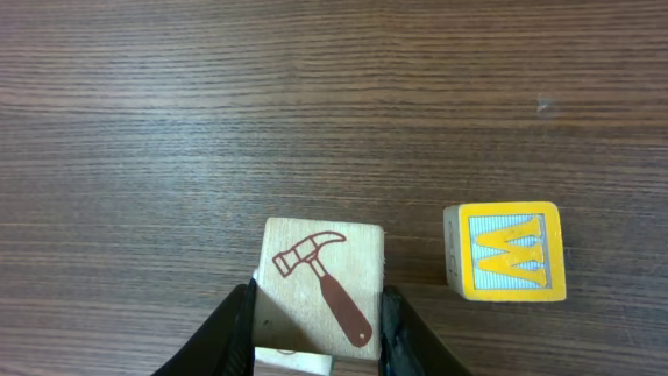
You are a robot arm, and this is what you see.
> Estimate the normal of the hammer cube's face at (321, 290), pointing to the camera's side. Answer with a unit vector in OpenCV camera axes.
x=0.00, y=-0.33, z=-0.94
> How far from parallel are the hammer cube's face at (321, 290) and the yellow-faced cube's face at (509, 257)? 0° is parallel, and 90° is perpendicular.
16 deg
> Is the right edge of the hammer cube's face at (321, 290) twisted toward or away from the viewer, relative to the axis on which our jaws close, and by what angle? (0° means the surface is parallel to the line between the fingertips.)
2 deg toward
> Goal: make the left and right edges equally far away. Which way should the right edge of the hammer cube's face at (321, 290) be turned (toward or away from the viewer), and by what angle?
turn it 2 deg away from the viewer
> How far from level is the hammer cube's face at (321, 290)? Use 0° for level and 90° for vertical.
15 deg
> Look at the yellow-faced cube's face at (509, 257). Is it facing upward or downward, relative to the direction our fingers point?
up
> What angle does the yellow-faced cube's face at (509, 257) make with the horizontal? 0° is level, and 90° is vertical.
1 deg
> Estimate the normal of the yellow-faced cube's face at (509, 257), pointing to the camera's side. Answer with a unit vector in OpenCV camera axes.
x=-0.13, y=-0.09, z=-0.99
